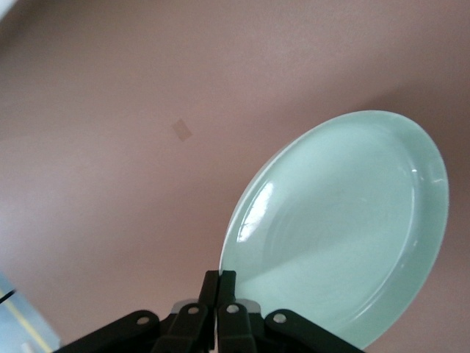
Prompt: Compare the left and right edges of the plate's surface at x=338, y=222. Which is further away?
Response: The right edge.

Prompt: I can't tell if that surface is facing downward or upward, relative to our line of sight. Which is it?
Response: Downward.

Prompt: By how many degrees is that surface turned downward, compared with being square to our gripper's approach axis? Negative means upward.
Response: 14

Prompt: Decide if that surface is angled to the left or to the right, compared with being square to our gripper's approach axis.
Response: To the right.

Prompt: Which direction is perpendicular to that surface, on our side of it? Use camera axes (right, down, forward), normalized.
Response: x=0.29, y=0.30, z=-0.91

